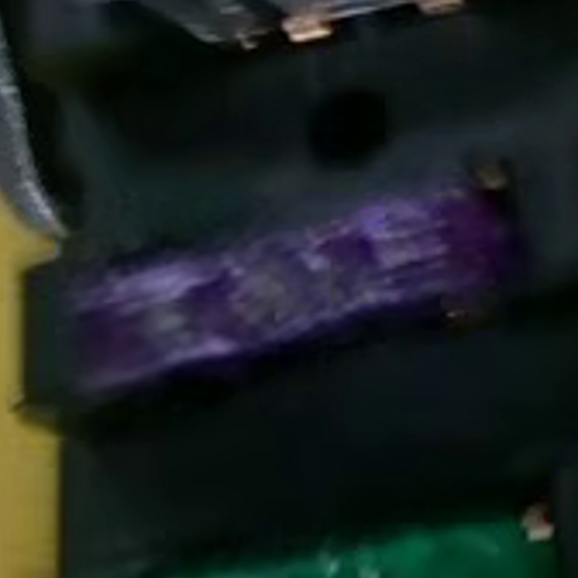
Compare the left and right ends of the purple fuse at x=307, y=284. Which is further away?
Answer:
Left.
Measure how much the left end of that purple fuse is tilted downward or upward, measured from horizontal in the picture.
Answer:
Down by 16°.
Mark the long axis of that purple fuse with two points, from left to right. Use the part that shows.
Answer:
x=72, y=351 and x=513, y=226
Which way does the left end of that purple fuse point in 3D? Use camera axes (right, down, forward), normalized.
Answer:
[-0.85, 0.21, 0.49]
